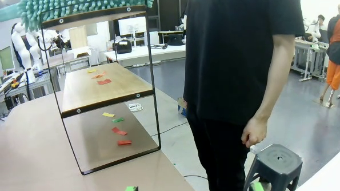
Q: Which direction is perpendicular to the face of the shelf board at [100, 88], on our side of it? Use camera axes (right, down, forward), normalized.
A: x=-0.06, y=-0.93, z=-0.36
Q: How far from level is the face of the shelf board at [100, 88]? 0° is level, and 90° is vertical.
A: 1°
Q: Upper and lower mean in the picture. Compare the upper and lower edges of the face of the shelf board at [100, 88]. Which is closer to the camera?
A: the lower edge
